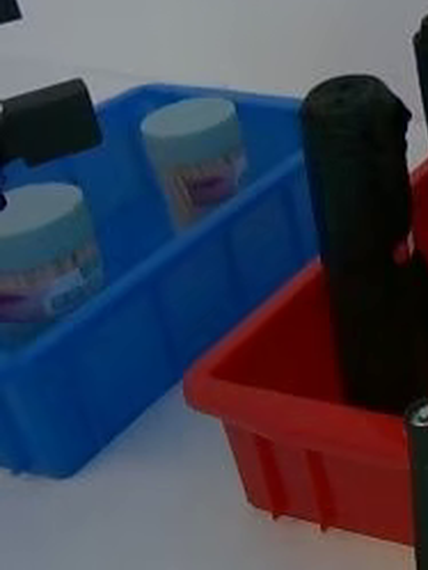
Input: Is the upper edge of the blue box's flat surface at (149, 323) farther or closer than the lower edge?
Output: Closer.
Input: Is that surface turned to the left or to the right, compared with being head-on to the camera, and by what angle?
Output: 48 deg right.
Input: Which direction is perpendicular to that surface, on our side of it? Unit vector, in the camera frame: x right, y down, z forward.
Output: x=0.74, y=0.26, z=-0.62
